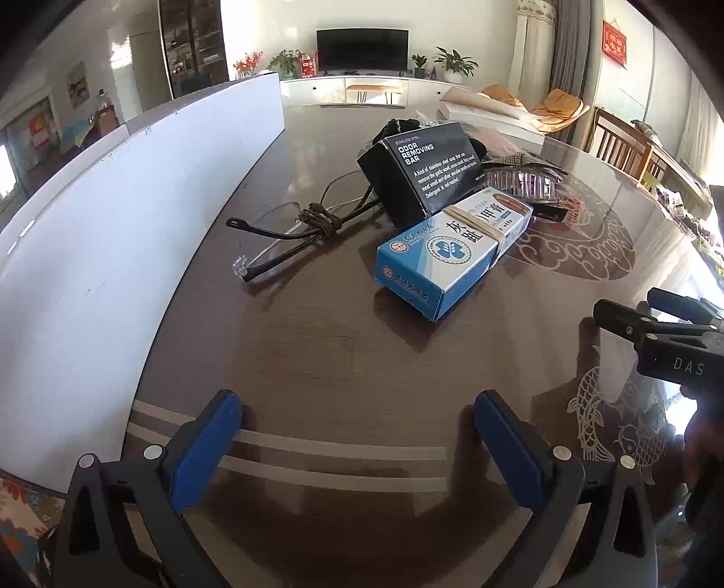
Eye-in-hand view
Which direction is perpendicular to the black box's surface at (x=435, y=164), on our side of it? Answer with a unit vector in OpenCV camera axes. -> [0.54, -0.04, -0.84]
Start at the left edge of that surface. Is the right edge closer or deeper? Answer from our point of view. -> deeper
